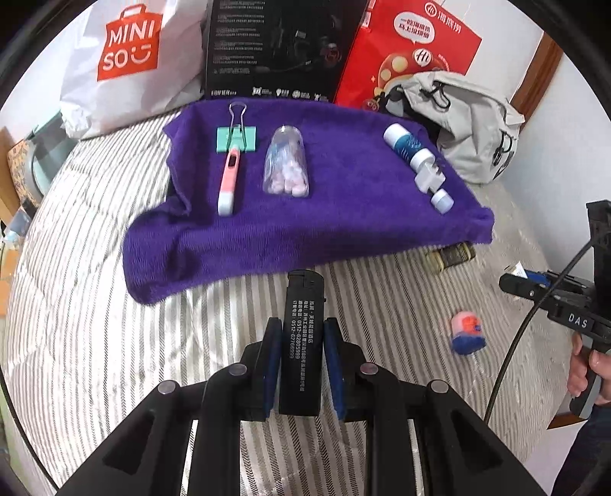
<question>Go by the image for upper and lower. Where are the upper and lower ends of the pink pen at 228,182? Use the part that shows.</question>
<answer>235,148 and 223,216</answer>
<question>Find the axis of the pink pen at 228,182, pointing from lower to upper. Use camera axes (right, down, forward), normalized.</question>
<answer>[-0.08, -0.86, 0.51]</answer>
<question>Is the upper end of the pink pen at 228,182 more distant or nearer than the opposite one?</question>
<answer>more distant</answer>
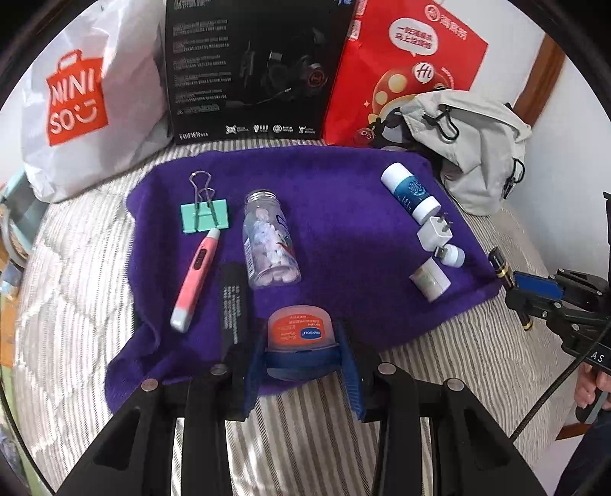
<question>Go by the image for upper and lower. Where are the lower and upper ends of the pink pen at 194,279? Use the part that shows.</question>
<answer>177,331 and 215,227</answer>
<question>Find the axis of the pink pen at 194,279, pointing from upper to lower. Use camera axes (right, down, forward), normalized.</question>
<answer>[-0.13, 0.81, -0.57]</answer>
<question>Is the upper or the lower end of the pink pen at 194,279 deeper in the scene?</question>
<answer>upper</answer>
